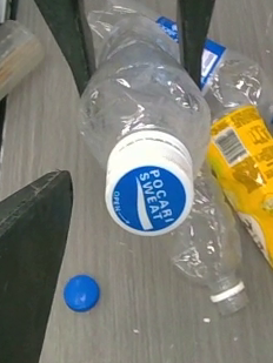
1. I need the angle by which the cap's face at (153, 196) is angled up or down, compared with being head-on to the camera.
22° down.
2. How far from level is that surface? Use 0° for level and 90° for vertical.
42°.
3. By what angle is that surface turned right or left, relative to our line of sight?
2° right.
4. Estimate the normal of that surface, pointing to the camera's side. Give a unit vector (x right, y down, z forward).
[0.01, 0.34, -0.94]
